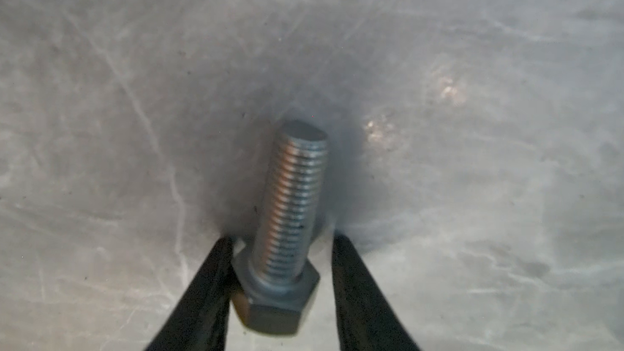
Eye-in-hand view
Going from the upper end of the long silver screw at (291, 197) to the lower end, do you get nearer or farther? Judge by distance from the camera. Farther
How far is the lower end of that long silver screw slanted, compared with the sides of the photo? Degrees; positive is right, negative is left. -10
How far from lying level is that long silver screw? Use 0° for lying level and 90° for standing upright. 7 degrees
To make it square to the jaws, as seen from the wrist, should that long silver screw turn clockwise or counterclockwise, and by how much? Turn it 10 degrees counterclockwise
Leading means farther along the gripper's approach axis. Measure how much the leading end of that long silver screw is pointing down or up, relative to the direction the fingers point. 73 degrees up
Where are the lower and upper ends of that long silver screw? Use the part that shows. (275, 286) and (304, 122)
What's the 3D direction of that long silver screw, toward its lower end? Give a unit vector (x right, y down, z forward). x=-0.19, y=0.89, z=0.41
